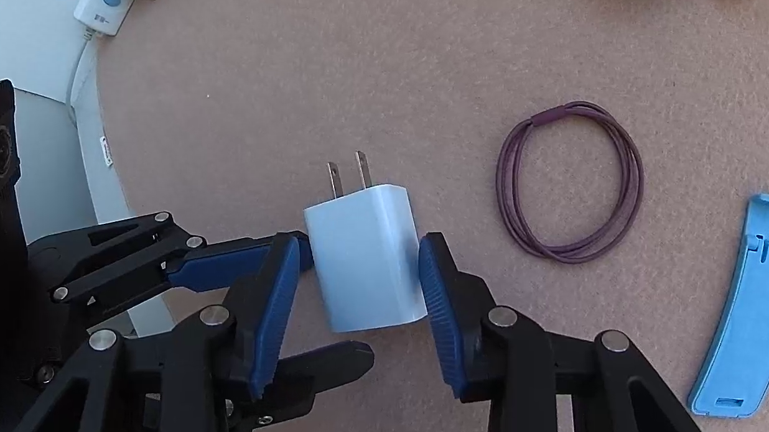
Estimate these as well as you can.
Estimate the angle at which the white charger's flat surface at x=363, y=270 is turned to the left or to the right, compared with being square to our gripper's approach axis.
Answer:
Left by 29 degrees.
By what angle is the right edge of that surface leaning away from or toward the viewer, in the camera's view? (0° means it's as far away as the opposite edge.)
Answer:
Toward by 25 degrees.
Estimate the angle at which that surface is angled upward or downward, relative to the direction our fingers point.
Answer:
Up by 25 degrees.
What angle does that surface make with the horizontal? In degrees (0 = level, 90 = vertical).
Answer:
4 degrees.
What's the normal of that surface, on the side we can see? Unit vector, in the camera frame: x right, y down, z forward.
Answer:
(-0.37, 0.00, -0.93)
